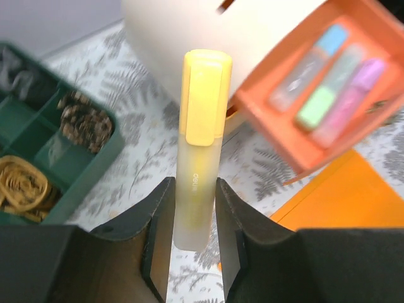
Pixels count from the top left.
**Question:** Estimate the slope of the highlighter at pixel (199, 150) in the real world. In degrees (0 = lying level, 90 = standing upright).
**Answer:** 41°.

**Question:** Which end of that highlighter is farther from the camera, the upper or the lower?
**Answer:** The lower end.

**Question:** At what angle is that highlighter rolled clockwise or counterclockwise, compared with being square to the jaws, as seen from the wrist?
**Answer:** Clockwise by 5°.

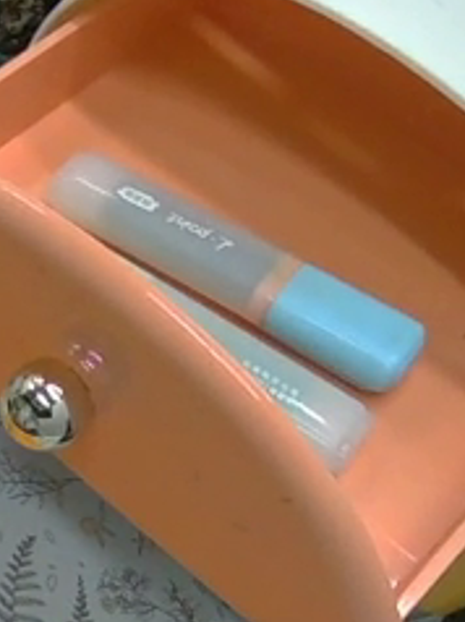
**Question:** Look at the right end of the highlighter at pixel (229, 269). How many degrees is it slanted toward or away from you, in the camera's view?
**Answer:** Toward me by 17°.

